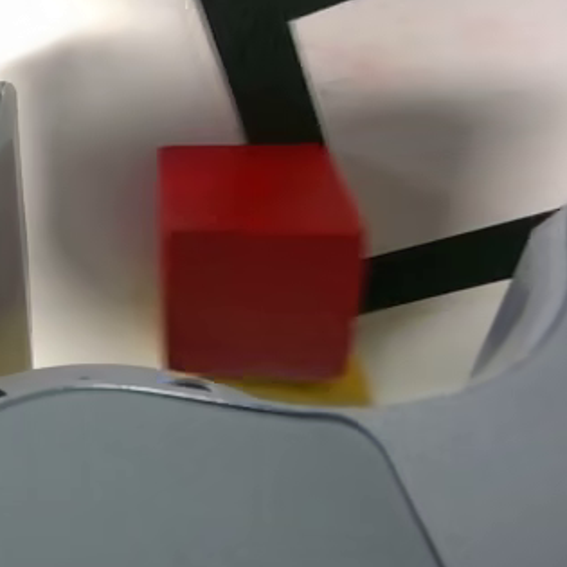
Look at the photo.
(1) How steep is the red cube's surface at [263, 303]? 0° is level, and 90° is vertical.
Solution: 2°
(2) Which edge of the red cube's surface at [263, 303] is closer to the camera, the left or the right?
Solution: left
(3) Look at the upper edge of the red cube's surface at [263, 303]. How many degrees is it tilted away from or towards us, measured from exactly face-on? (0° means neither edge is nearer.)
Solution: towards by 37°
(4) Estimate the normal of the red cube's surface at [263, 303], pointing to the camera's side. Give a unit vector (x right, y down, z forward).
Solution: [0.14, 0.57, -0.81]
